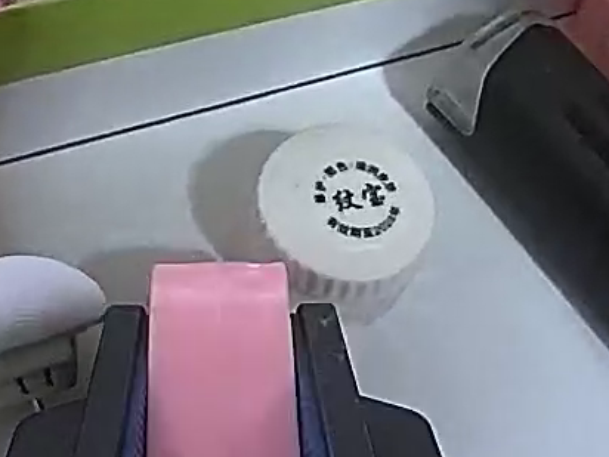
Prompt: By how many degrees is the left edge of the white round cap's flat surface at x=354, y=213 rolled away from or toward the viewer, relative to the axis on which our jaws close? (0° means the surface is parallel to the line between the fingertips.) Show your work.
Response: Normal (right, down, forward): (0.15, -0.36, -0.92)
Line between the fingertips: (0.99, 0.00, 0.11)
Result: 3° toward the viewer

